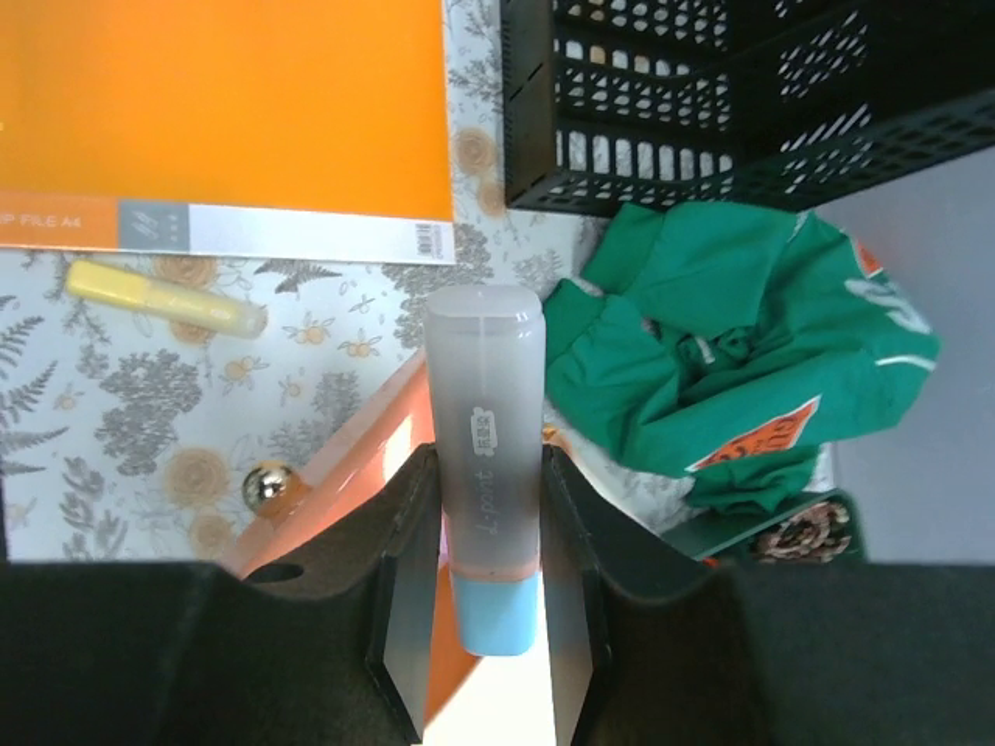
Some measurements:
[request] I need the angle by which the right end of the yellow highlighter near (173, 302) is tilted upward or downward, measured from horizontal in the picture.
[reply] 15 degrees down
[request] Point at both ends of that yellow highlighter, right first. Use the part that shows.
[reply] (265, 326) and (68, 274)
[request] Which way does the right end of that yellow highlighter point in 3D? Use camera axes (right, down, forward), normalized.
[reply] [0.88, 0.24, 0.40]
